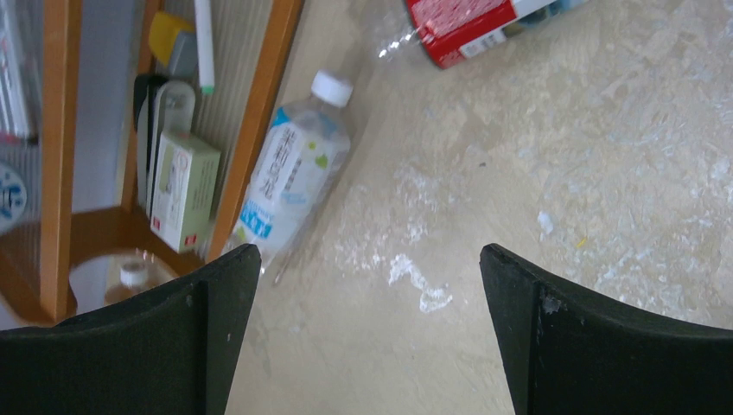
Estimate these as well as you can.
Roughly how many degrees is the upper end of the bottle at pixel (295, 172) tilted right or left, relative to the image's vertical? right by 24°
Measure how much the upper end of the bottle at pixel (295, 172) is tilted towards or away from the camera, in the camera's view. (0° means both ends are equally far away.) towards by 22°
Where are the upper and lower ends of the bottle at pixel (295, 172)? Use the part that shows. (338, 76) and (252, 267)
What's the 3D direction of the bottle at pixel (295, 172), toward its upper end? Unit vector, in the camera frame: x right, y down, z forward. x=0.45, y=-0.82, z=-0.35
